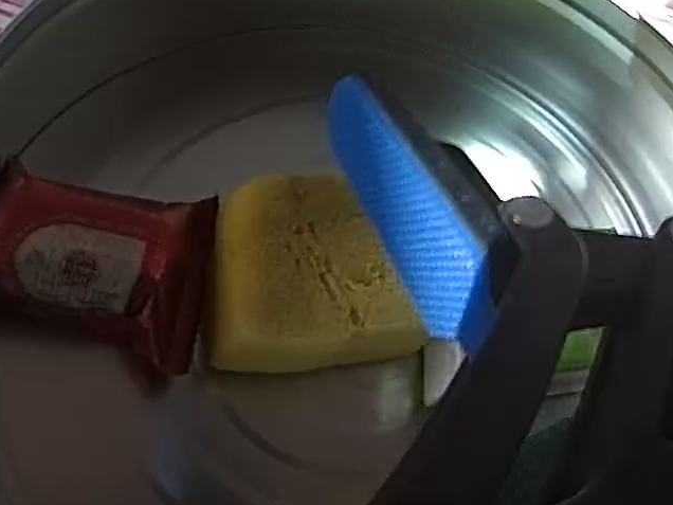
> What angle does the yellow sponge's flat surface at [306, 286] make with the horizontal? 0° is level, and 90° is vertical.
3°
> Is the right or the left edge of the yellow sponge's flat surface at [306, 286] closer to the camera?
left
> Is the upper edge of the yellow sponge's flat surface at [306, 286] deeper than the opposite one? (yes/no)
yes
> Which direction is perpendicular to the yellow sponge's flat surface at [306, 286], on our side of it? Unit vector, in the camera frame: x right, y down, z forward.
x=0.33, y=-0.43, z=-0.84
